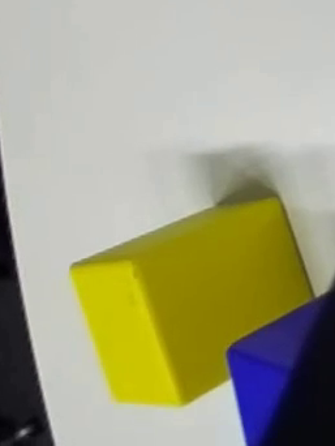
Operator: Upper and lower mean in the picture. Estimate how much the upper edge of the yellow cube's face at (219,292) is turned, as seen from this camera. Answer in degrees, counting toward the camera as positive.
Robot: -2
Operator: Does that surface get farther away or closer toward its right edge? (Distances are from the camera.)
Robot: Farther away.
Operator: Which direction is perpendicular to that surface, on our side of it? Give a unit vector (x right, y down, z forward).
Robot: x=0.37, y=-0.09, z=-0.92
